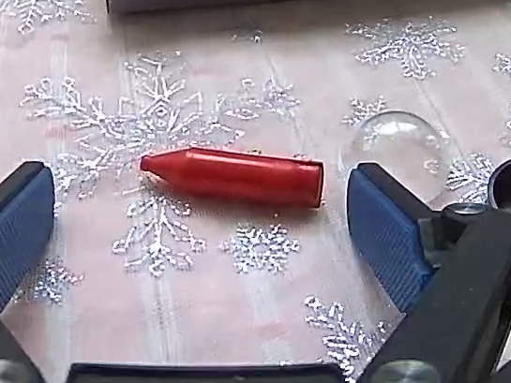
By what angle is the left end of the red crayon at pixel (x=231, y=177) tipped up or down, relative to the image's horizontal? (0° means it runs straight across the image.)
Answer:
7° up
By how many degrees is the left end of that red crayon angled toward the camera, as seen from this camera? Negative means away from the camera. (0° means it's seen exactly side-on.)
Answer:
-6
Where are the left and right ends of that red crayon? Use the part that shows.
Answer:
(x=139, y=165) and (x=323, y=188)
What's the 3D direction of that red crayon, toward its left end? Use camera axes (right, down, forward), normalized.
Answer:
x=-0.99, y=-0.13, z=0.07
